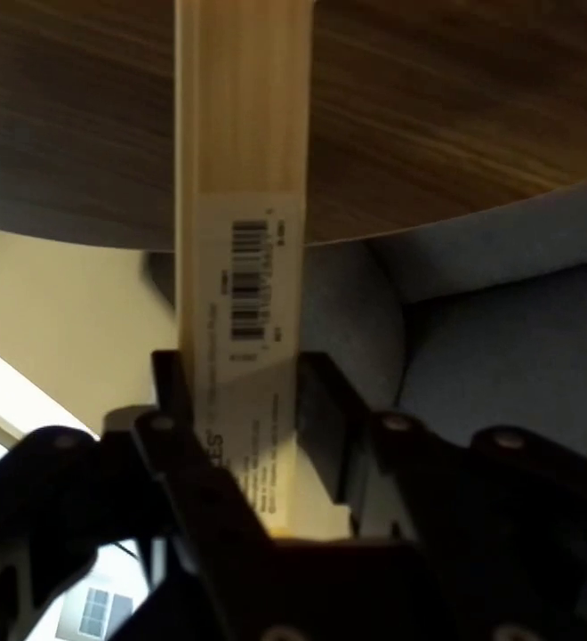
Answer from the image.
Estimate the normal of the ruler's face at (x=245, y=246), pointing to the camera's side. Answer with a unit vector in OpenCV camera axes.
(0.27, 0.24, -0.93)

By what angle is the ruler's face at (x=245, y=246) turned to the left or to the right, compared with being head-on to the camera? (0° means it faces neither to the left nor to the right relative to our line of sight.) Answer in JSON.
{"direction": "right", "degrees": 12}

